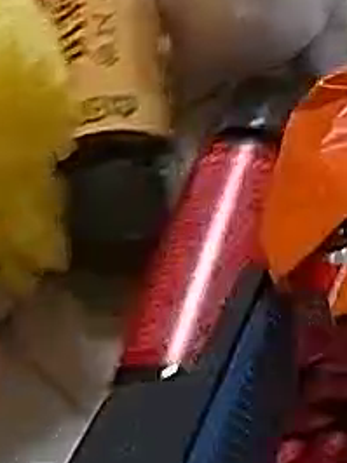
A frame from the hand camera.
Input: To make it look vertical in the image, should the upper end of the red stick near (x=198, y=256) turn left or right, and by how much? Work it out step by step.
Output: Ends: upper (x=253, y=130); lower (x=145, y=383)
Result: turn it left by 23°
